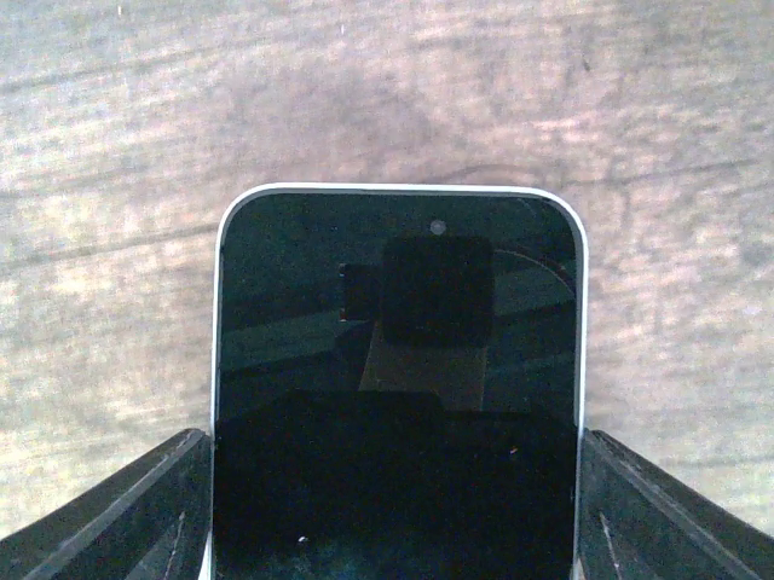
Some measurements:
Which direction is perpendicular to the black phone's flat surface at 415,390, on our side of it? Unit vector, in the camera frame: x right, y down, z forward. [0.00, -0.01, -1.00]
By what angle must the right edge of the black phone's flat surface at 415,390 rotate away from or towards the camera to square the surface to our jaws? 0°
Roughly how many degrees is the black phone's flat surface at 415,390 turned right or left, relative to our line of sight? right by 3°
